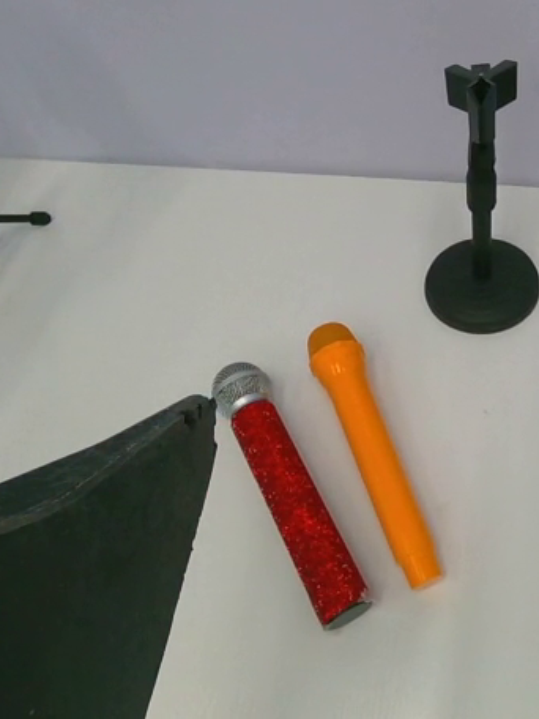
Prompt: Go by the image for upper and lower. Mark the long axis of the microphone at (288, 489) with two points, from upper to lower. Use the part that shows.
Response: (228, 365) and (352, 619)

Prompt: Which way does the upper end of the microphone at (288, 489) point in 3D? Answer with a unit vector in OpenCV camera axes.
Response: [-0.38, -0.72, 0.58]

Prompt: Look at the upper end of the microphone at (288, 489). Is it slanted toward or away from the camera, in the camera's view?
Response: Away from the camera

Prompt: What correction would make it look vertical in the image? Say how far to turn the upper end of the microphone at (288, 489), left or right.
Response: Turn it 26 degrees right

